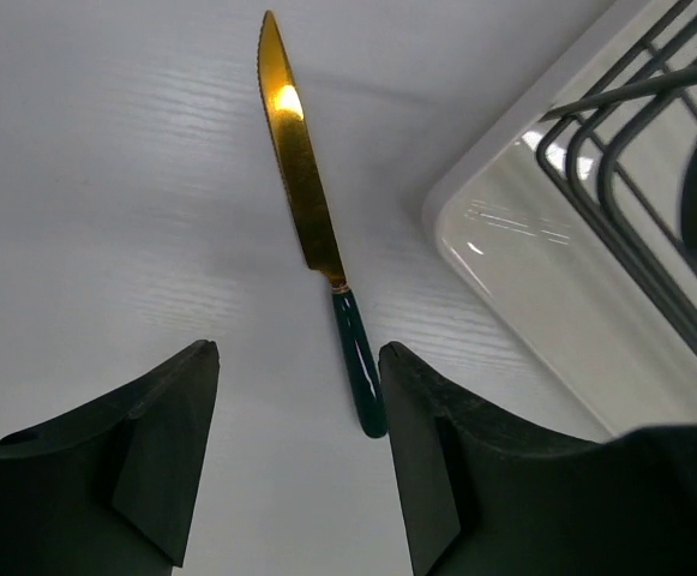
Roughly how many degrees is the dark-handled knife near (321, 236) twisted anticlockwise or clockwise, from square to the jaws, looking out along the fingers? Anticlockwise by 20°
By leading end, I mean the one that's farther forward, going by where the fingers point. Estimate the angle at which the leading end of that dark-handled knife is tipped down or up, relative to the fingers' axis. Up by 58°
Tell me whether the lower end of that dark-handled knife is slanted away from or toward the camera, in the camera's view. Away from the camera
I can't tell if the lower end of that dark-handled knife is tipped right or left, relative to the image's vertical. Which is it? Right
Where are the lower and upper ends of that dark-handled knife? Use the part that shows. (383, 436) and (252, 16)
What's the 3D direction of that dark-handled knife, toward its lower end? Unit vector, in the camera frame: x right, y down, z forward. (0.27, 0.91, 0.32)
